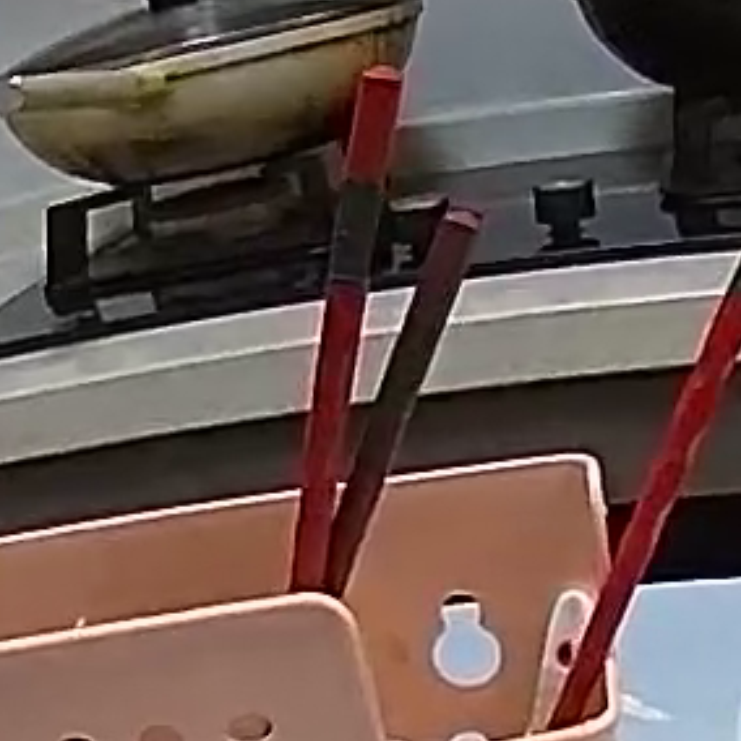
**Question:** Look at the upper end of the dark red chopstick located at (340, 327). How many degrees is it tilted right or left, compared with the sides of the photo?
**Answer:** Right by 8 degrees

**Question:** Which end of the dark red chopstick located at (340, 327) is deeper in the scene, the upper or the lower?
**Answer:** The lower end

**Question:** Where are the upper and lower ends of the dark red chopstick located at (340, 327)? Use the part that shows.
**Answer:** (382, 65) and (306, 591)

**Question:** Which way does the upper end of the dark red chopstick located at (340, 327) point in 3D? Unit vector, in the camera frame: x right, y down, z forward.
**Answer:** (0.13, -0.94, -0.31)

